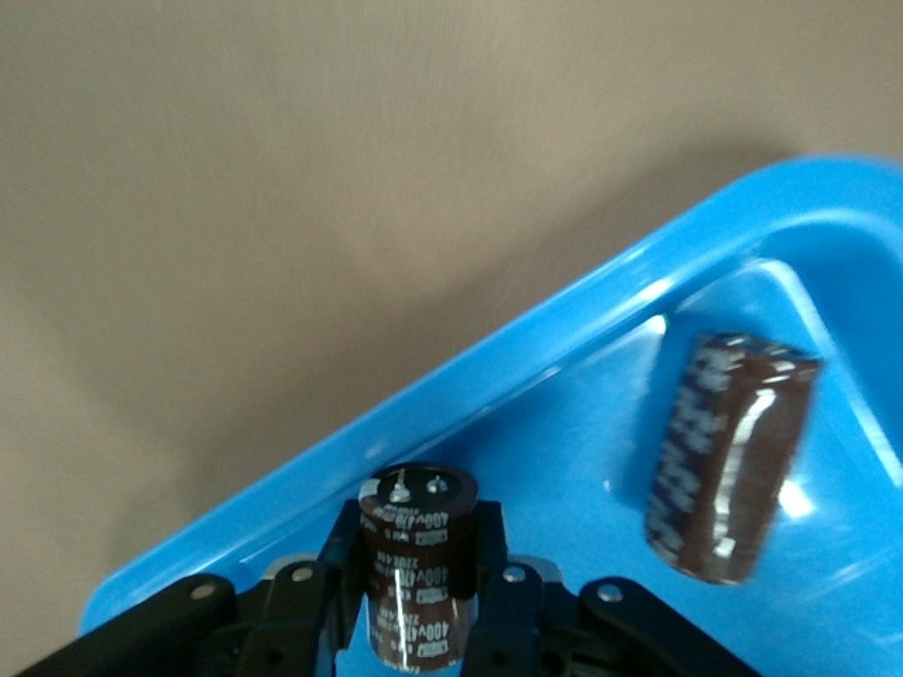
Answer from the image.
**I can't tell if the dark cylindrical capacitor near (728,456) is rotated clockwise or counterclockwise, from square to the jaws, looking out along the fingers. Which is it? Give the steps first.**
Ends: lower (692,575); upper (763,338)
Axis, upper to lower (right, down, forward): [-0.14, 0.96, 0.25]
Fingers: [0.01, -0.08, 1.00]
Result: Clockwise.

